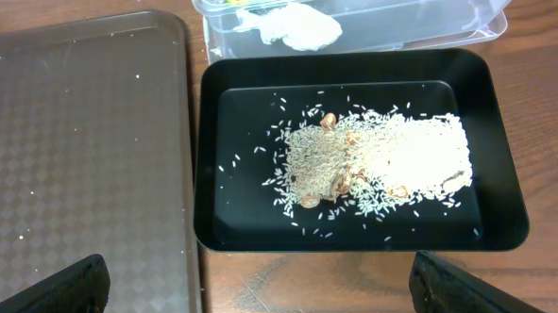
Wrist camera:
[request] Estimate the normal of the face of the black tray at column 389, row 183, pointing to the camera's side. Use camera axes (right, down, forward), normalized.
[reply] (0.00, -0.32, -0.95)
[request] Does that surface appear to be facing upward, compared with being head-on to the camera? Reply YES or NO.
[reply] YES
